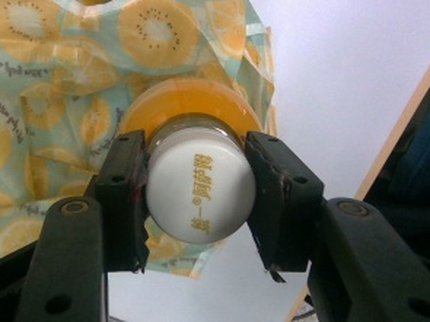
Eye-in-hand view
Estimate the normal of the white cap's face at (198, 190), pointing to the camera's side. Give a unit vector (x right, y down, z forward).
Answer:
x=0.15, y=0.23, z=-0.96
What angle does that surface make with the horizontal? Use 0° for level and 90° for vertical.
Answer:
5 degrees
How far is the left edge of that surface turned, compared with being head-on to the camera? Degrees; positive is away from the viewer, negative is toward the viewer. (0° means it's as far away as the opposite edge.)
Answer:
-6
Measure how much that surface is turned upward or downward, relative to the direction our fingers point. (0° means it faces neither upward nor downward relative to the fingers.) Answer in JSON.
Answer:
{"direction": "up", "degrees": 7}
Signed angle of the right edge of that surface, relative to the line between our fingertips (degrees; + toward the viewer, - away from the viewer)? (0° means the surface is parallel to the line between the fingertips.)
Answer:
0
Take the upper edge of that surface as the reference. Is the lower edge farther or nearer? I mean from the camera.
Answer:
Farther
